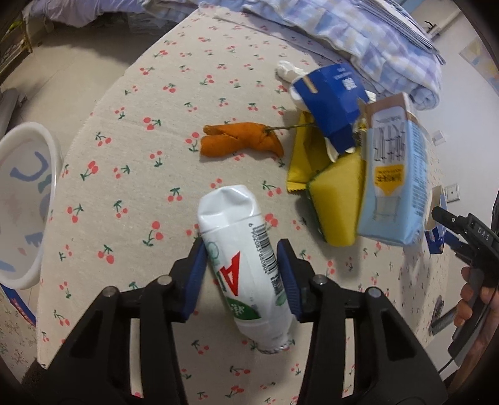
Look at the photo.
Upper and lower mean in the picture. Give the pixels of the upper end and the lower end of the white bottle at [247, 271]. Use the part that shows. [219, 188] and [277, 352]
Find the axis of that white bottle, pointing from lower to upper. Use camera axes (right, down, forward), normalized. (-0.32, -0.95, 0.06)
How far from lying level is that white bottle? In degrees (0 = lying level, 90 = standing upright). 3 degrees
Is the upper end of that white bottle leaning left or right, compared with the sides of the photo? left
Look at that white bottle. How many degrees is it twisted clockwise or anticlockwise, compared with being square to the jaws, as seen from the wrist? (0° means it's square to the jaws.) anticlockwise by 20 degrees
